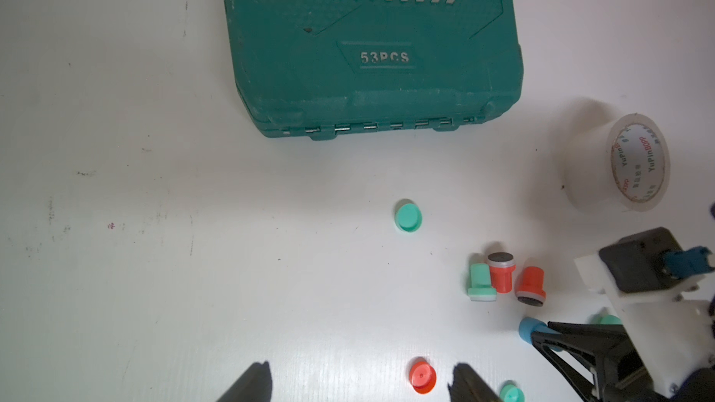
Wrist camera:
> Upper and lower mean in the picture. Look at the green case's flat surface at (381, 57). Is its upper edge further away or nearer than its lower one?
further away
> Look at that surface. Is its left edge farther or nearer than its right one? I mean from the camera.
nearer
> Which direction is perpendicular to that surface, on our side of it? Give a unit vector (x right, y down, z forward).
(0.21, -0.14, -0.97)
